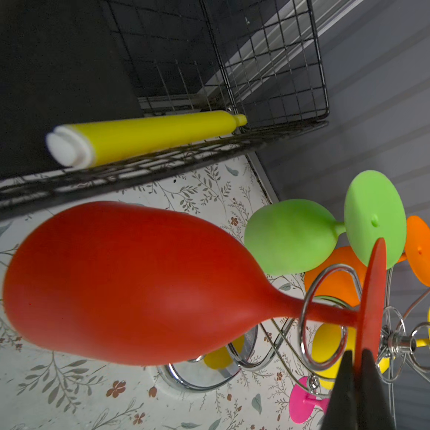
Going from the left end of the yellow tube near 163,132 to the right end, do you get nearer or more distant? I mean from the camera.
more distant

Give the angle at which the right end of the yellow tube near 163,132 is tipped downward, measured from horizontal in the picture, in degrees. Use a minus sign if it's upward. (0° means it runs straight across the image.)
-11

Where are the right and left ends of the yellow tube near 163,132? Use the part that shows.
245,117 and 50,153

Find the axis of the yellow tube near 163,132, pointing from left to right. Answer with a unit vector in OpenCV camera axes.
[0.57, -0.42, 0.70]

